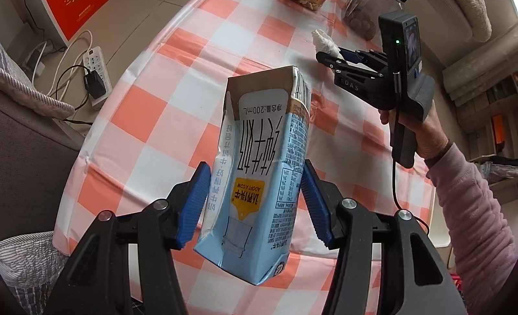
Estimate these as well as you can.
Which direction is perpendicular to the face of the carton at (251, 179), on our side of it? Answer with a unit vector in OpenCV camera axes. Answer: (-0.55, -0.22, -0.80)
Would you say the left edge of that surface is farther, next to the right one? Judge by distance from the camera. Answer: Yep
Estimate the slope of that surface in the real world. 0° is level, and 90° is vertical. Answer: 50°
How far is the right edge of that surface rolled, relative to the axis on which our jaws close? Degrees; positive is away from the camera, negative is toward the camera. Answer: -35
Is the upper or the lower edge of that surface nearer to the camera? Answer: Lower
